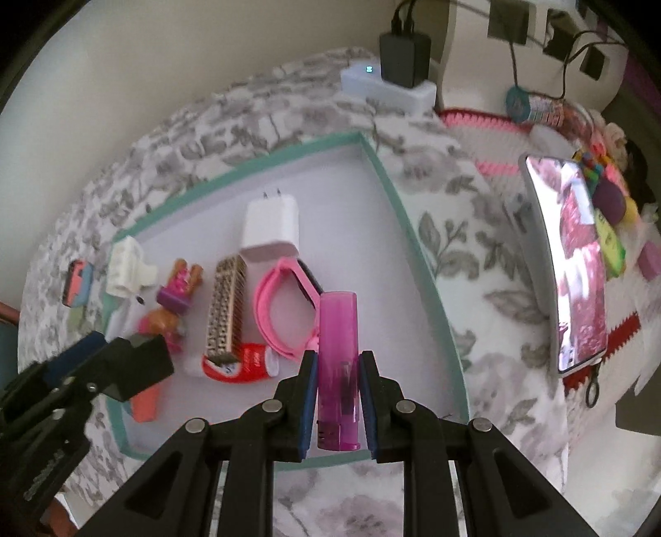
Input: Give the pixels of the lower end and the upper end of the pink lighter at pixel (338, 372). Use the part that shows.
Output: (336, 451) and (339, 291)
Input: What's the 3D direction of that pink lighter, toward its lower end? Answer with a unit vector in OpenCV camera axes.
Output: [-0.02, 0.91, -0.42]
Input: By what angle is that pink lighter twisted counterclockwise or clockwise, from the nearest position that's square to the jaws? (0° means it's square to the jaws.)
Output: CW by 1 deg
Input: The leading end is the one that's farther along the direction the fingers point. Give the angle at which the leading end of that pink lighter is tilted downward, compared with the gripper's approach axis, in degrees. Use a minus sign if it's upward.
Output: -55
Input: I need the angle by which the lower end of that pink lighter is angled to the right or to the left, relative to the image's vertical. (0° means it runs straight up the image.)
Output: left by 1 deg
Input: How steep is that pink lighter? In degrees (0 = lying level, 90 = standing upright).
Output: 3 deg
